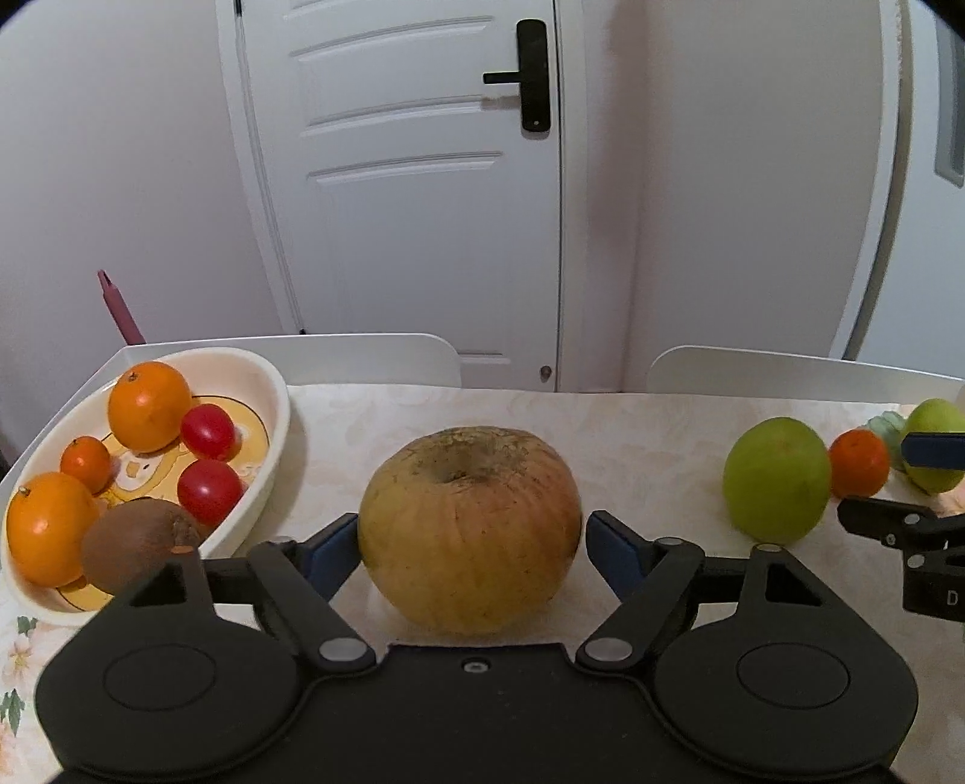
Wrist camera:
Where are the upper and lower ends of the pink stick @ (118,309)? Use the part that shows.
(99,269) and (138,348)
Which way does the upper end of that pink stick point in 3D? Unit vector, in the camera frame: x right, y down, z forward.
[-0.09, -0.75, -0.66]
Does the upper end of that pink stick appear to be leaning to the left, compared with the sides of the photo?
yes
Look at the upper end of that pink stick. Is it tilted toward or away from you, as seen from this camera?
toward
